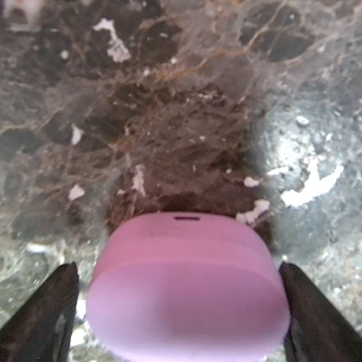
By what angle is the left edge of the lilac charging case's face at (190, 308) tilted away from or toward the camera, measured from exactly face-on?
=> 0 deg
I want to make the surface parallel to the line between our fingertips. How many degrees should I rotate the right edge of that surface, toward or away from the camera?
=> turn it 3 deg away from the camera
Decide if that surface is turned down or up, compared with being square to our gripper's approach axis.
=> up
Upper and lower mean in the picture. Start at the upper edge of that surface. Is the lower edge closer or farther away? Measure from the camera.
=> farther away
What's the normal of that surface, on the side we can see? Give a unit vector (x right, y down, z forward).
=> (-0.03, 0.36, -0.93)
